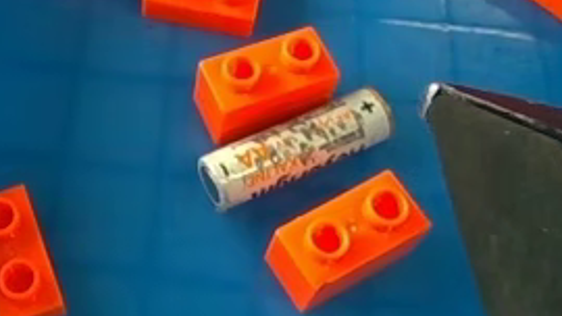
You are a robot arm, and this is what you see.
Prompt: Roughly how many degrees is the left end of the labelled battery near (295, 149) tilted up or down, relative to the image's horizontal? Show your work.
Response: Ends: left (204, 187); right (390, 108)
Result: Down by 23°.

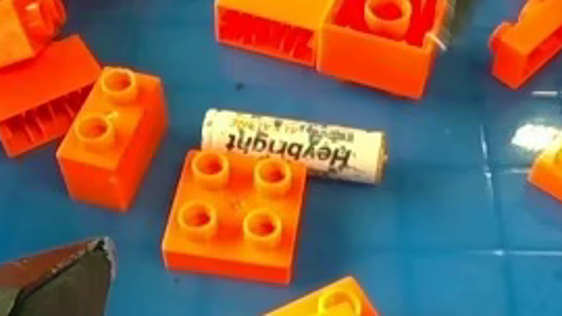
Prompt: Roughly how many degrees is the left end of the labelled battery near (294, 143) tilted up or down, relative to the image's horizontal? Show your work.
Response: Ends: left (203, 123); right (385, 163)
Result: Up by 12°.

